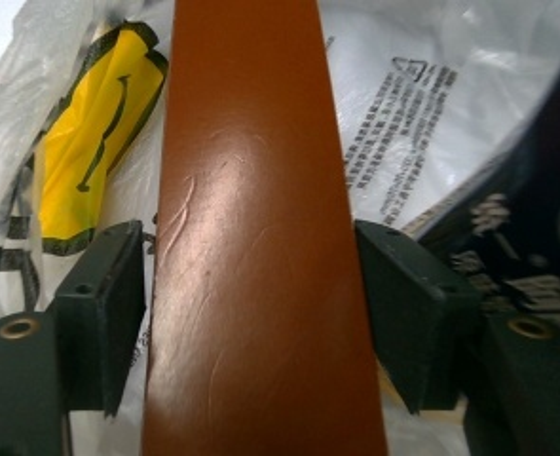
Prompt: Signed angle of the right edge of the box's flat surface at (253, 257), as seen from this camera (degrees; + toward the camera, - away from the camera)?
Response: -6

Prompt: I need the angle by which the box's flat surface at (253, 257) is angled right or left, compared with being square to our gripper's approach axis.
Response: 0°

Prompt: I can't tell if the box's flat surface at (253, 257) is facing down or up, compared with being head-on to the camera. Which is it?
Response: Up

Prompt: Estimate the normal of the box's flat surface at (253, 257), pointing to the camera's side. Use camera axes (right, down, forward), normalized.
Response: [0.16, -0.43, -0.89]

